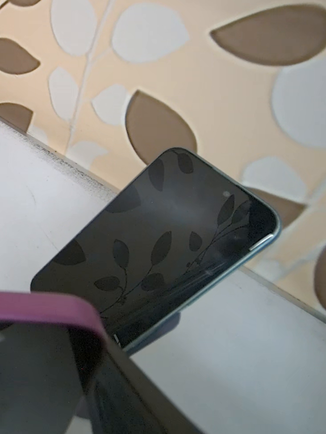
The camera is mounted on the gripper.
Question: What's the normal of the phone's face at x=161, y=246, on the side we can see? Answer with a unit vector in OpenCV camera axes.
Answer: x=-0.23, y=-0.21, z=-0.95

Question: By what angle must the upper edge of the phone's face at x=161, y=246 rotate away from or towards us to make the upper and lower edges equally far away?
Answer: Turn it 8 degrees towards us.

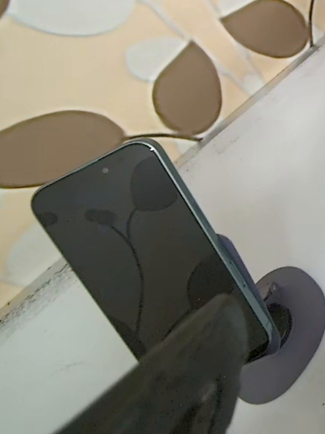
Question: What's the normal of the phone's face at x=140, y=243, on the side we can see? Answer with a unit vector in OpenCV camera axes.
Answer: x=-0.35, y=0.39, z=-0.85

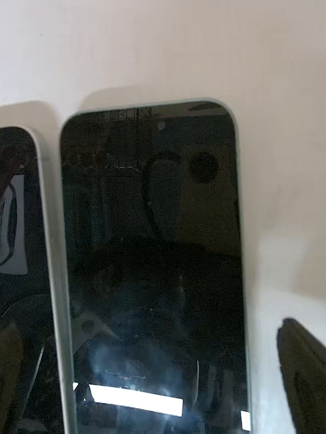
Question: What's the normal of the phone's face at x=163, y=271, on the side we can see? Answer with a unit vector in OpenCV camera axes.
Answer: x=-0.13, y=0.17, z=-0.98

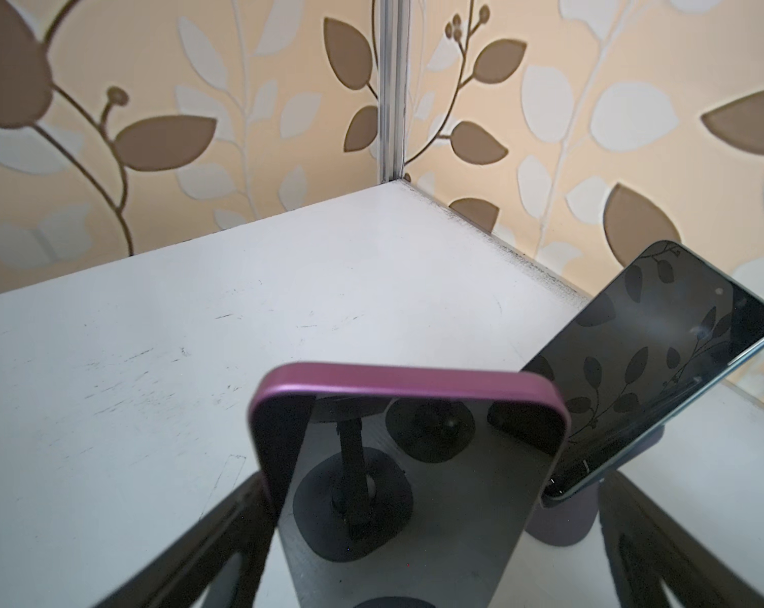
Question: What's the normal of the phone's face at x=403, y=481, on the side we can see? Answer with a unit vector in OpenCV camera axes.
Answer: x=-0.10, y=0.54, z=-0.83

